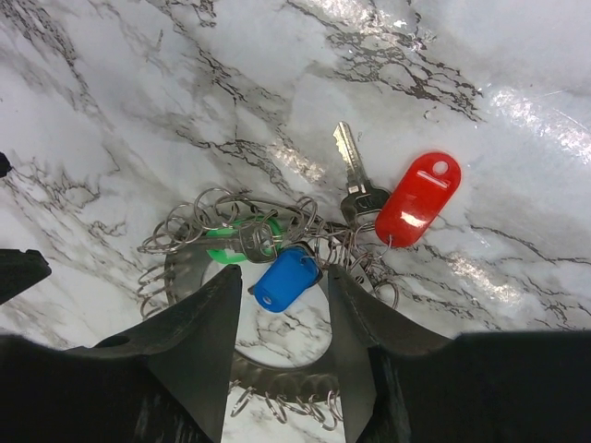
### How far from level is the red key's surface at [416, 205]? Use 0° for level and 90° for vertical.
7°

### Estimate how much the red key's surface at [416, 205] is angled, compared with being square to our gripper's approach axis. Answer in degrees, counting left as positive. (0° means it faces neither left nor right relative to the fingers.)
14

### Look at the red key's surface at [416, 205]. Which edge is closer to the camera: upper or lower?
upper

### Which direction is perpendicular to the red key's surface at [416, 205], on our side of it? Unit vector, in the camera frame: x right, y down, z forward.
(-0.22, 0.40, -0.89)

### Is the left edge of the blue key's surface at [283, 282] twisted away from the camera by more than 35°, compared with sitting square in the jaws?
no

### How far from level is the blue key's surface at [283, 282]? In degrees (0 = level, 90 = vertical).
7°

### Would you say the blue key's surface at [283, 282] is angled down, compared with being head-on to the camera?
yes

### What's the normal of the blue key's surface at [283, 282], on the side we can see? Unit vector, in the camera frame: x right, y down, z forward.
(-0.43, 0.39, -0.82)

